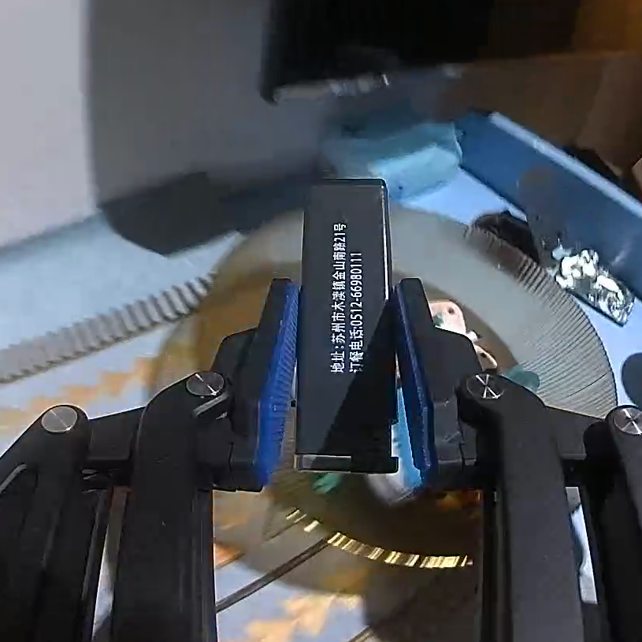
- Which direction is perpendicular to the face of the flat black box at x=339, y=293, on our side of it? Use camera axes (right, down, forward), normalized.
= (-0.03, -0.34, -0.94)
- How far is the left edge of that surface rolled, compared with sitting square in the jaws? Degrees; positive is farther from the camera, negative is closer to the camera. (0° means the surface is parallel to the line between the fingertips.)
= 0
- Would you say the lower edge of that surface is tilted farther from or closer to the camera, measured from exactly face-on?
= closer
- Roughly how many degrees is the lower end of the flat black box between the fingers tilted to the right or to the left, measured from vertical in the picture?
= 1 degree left
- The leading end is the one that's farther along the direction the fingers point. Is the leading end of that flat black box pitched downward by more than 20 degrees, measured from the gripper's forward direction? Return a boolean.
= false
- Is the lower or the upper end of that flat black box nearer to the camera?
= lower
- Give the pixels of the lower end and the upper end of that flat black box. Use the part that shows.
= x=340, y=473 and x=347, y=178
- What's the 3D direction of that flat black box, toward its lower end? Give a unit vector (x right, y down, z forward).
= (-0.05, 0.95, -0.32)
